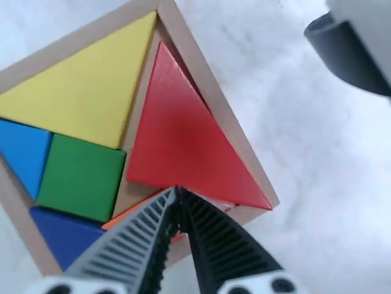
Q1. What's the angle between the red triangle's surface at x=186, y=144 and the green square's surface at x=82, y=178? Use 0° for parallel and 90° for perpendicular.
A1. 2°

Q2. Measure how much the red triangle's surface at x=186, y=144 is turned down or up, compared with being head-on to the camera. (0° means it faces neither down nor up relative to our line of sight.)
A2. up by 1°

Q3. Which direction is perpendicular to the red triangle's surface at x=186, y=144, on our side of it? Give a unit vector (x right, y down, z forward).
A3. x=0.01, y=-0.01, z=-1.00

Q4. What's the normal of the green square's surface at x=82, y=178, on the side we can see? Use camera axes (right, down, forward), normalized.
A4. x=0.02, y=0.03, z=-1.00

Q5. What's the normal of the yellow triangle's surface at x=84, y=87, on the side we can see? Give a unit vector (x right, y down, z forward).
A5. x=0.03, y=0.05, z=-1.00

